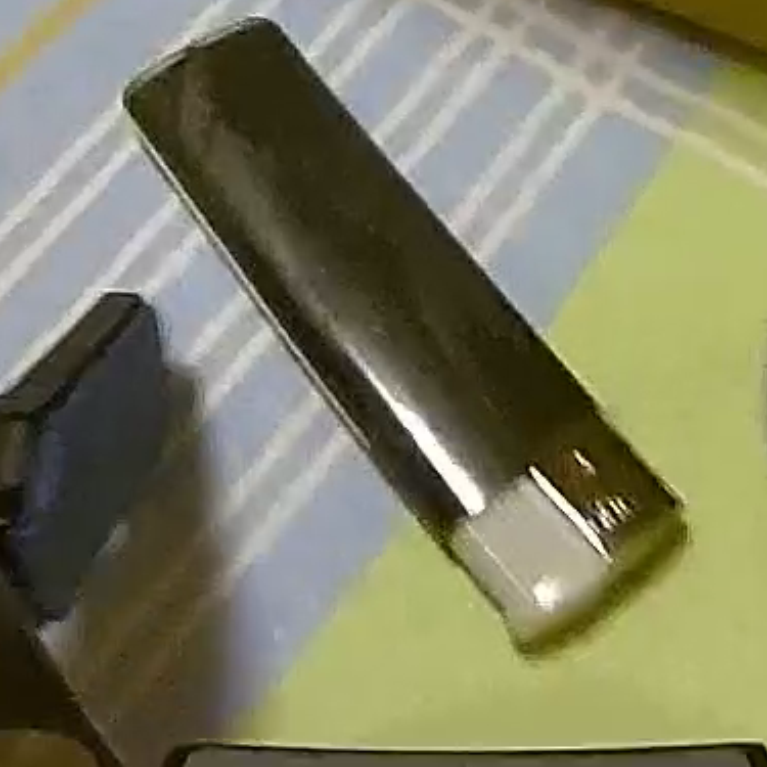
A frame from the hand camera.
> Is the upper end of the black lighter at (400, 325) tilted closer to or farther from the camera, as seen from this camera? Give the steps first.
Ends: upper (189, 40); lower (618, 604)
Axis, lower to upper (right, down, forward): x=-0.56, y=-0.76, z=0.33
Result: farther from the camera
